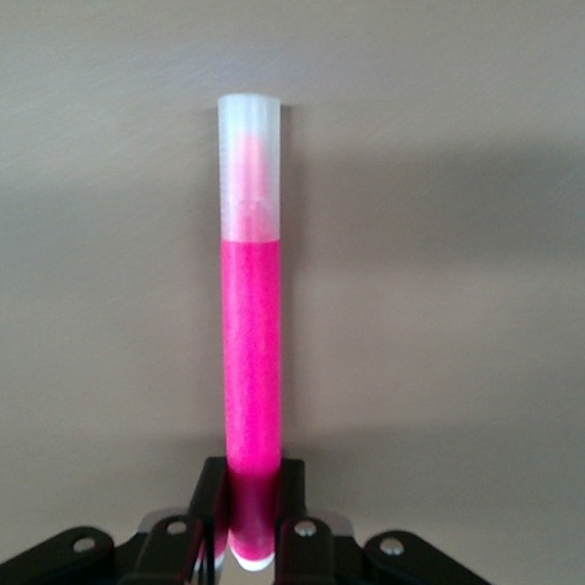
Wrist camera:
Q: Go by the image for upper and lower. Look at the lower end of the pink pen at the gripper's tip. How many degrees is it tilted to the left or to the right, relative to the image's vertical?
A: 0 degrees
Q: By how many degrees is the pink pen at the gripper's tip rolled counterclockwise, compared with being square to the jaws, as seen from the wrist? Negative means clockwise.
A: -1
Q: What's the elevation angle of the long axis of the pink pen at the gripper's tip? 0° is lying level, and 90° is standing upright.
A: 8 degrees
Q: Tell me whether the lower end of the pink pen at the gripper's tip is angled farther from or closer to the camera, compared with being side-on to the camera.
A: farther
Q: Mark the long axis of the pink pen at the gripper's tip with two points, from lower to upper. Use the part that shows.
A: (x=253, y=569) and (x=249, y=94)
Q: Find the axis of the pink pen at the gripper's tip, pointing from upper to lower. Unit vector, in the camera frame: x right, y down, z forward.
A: (0.00, 0.99, 0.13)
